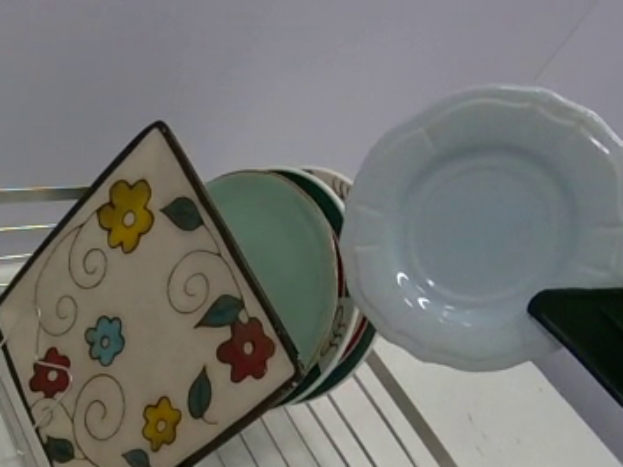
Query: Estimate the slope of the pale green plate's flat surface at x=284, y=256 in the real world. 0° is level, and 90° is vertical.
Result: 70°.
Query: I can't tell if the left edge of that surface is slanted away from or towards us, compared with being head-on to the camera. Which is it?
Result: Away from us.
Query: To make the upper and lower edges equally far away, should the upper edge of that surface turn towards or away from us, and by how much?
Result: Turn it 10° towards us.
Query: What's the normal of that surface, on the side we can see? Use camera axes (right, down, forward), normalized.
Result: x=-0.51, y=-0.18, z=-0.84
